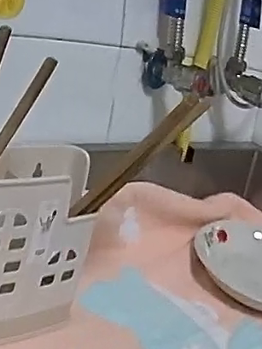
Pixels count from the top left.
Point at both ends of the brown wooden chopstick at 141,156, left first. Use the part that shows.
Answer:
73,219 and 206,90
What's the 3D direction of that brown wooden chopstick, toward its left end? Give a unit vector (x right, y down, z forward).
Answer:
(-0.73, 0.64, 0.22)
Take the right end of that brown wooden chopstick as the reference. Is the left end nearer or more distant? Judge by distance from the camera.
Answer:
More distant.
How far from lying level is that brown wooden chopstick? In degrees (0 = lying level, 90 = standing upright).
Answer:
56 degrees.
